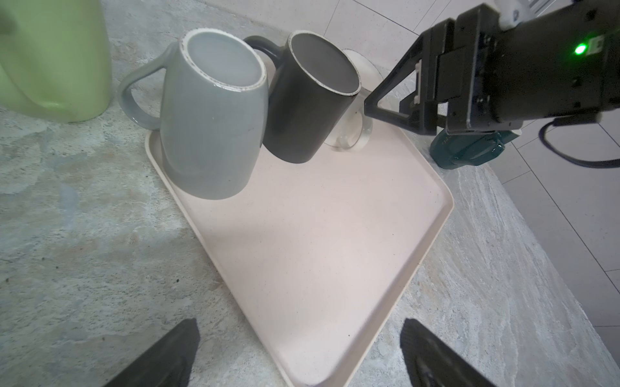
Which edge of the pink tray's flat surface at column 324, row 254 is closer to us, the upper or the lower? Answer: Lower.
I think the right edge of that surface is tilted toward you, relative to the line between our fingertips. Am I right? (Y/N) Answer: N
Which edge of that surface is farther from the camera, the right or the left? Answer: Right.
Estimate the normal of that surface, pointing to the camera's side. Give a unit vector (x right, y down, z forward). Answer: x=0.45, y=-0.48, z=-0.75
